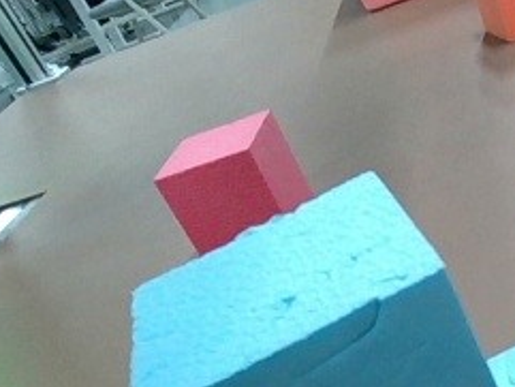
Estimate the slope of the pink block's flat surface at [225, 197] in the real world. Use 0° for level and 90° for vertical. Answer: 90°
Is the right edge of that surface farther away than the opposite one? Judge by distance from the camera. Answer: No
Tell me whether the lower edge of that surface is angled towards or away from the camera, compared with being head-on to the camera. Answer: Away
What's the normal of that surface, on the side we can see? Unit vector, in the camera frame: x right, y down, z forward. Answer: [-0.24, 0.44, -0.86]
